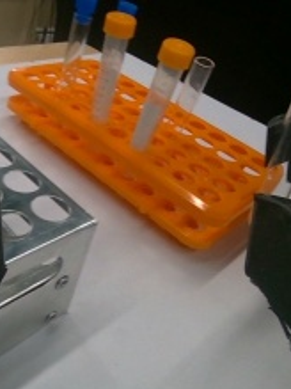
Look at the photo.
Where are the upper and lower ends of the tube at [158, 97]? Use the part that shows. [182, 40] and [136, 148]
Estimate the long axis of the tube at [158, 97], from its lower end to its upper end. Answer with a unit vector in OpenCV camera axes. x=0.34, y=-0.68, z=-0.65
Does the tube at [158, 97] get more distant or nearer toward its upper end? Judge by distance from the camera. Nearer.
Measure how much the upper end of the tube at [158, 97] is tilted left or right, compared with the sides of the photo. Right by 23 degrees.
